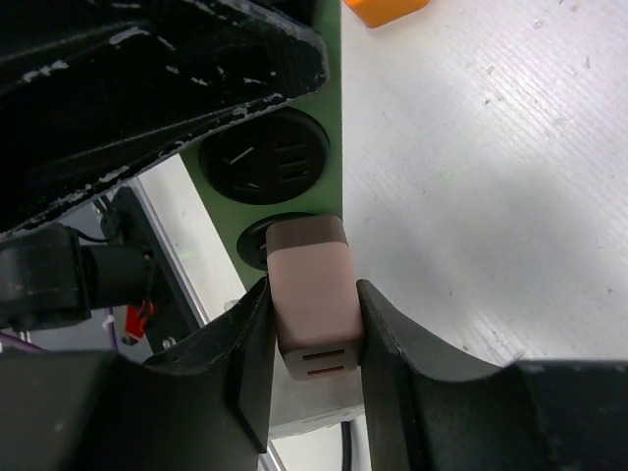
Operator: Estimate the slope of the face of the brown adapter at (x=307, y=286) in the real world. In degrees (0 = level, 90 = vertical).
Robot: 37 degrees.
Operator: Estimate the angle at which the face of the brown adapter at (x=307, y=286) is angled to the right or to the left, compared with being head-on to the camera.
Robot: 6 degrees left.
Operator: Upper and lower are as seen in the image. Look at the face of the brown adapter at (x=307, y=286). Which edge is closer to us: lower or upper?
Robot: Lower.
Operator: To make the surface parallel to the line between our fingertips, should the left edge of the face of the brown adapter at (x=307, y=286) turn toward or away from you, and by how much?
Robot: Turn it 4 degrees toward me.
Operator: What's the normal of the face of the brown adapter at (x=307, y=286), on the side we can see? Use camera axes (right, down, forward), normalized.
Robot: [-0.08, -0.38, -0.92]
